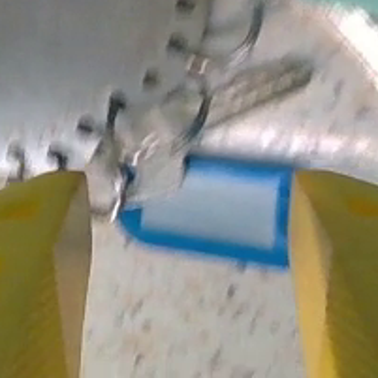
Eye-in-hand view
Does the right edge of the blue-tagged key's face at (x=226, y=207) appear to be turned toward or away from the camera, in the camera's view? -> Toward
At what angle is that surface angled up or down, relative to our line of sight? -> 28 degrees down
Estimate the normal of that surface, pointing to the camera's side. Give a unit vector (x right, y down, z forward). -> [-0.22, 0.44, -0.87]
